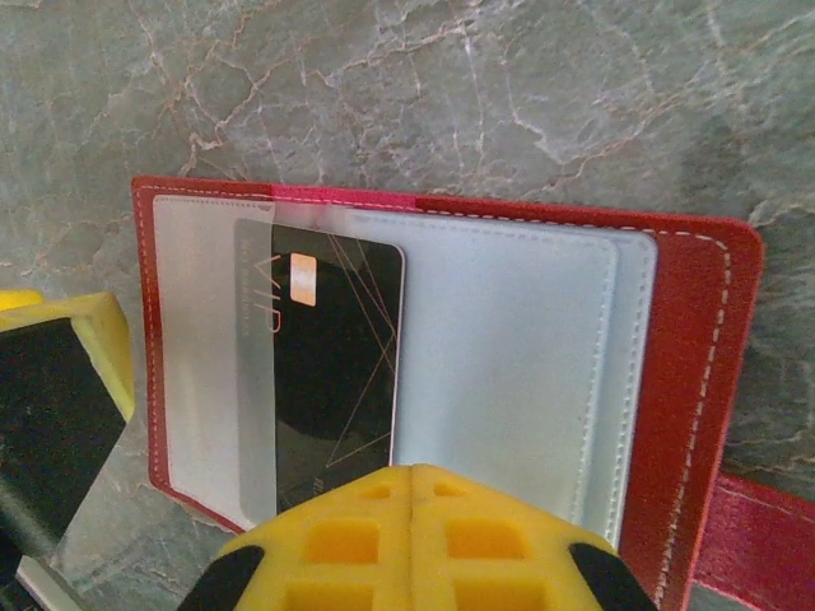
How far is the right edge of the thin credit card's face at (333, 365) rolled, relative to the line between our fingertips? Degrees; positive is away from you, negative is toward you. -33
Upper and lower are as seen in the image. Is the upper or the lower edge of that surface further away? lower
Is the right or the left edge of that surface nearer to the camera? right
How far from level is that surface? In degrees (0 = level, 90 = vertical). 2 degrees
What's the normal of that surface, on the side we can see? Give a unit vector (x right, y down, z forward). (-0.56, 0.16, -0.81)
